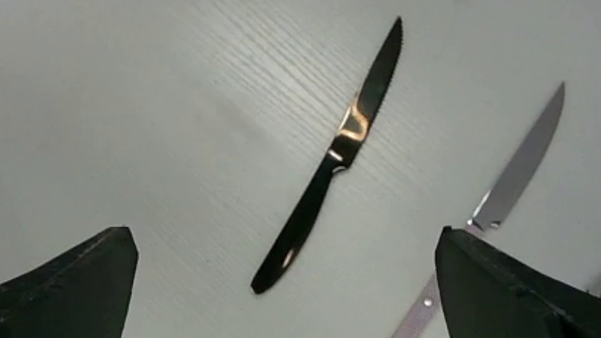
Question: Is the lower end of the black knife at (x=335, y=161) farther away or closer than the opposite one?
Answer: Closer

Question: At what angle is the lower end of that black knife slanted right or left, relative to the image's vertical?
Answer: 29 deg left

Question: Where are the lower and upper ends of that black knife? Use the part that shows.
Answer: (x=260, y=295) and (x=410, y=23)

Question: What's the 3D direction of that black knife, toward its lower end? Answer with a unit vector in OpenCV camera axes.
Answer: (-0.48, 0.86, -0.19)

